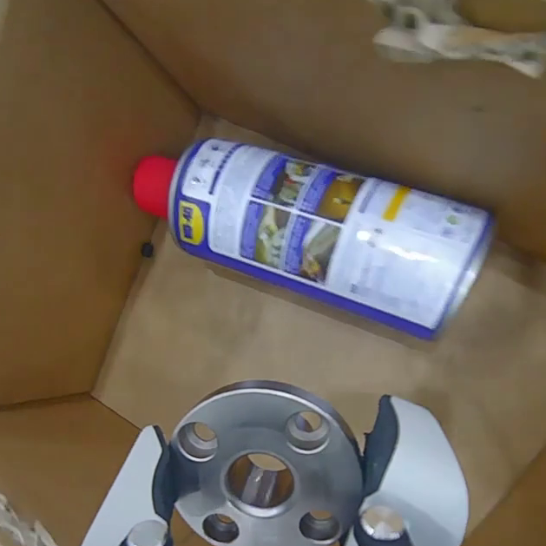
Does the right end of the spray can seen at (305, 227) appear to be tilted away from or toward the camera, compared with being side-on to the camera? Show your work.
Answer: Ends: right (471, 285); left (134, 173)
Axis, left to right (right, down, forward): (0.89, 0.31, -0.34)
Result: toward
